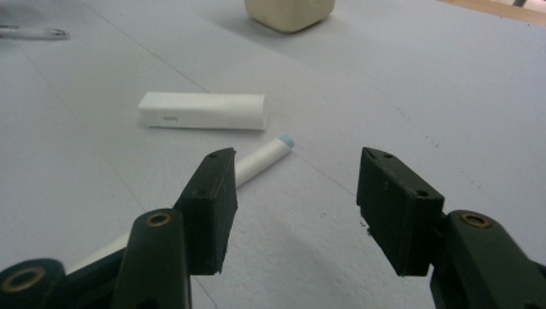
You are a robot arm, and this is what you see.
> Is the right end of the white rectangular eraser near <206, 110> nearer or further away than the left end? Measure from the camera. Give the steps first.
Ends: right <267, 113>; left <138, 108>
Axis, left to right (right, down, forward): [0.99, 0.06, -0.12]
Result: Nearer
